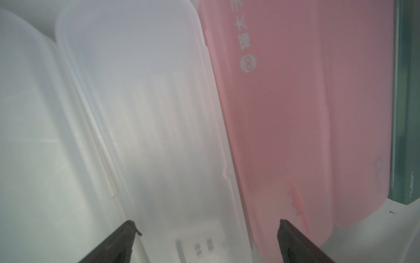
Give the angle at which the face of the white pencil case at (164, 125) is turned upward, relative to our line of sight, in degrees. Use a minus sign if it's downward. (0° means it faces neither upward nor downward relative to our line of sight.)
-5

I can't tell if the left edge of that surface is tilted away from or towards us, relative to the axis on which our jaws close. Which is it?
towards

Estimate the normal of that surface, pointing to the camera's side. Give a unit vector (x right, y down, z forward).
[0.20, 0.13, -0.97]

